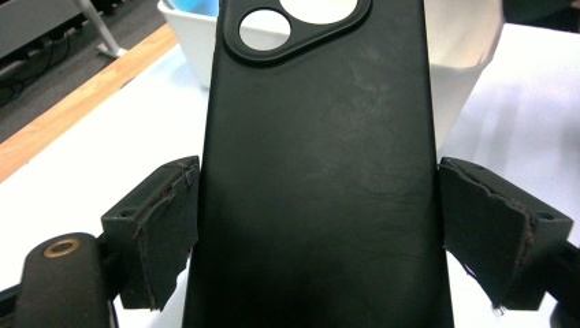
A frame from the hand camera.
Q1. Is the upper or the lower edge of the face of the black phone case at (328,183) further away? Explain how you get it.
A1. Normal (right, down, forward): (0.01, -0.23, -0.97)
Result: upper

